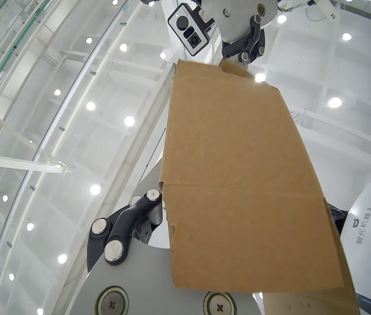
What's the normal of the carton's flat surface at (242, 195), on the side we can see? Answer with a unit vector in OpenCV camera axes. (0.05, -0.47, -0.88)
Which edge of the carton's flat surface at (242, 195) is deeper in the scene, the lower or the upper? Upper
